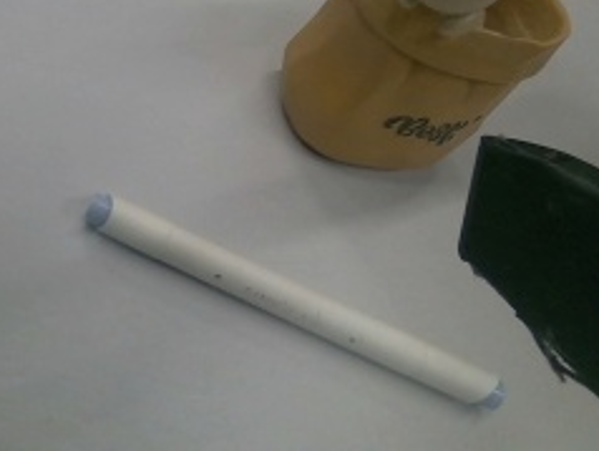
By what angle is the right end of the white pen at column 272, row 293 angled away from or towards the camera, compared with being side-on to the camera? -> 18° away
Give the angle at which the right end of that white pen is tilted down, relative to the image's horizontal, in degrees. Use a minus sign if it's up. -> 25
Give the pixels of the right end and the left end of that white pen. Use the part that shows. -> column 502, row 402 and column 88, row 206
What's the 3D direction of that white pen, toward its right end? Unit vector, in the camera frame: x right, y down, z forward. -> x=0.87, y=0.41, z=0.26
